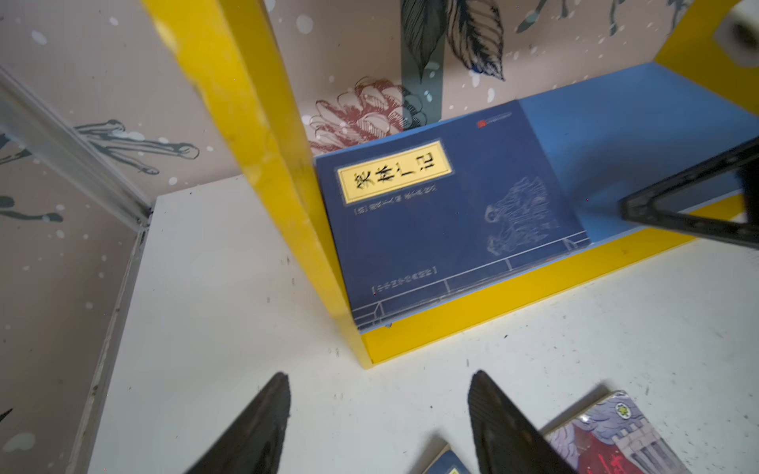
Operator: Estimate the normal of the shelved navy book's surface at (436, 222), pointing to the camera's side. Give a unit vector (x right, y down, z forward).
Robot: x=-0.01, y=-0.34, z=-0.94
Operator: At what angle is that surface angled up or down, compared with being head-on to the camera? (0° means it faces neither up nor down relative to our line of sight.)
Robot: up by 23°
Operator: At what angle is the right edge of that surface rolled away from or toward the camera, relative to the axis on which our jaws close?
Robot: toward the camera by 1°
